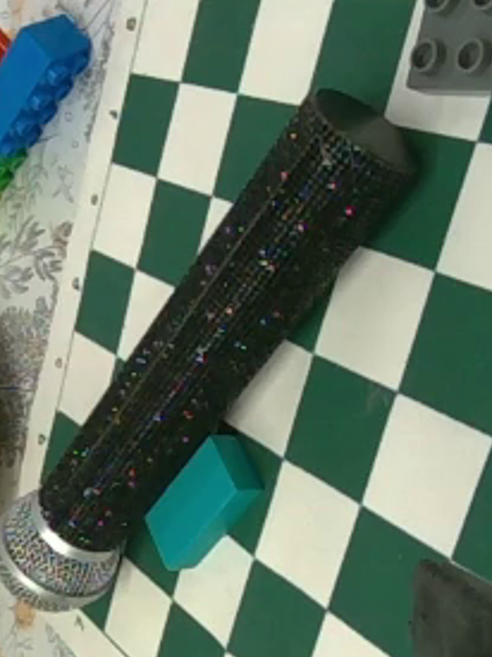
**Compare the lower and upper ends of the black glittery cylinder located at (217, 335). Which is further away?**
Lower

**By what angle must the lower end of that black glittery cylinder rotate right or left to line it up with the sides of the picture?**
Turn it 37 degrees right

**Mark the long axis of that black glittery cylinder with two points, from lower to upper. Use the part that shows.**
(63, 539) and (382, 117)

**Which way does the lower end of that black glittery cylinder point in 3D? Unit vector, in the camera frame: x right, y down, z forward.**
[-0.54, 0.70, 0.48]

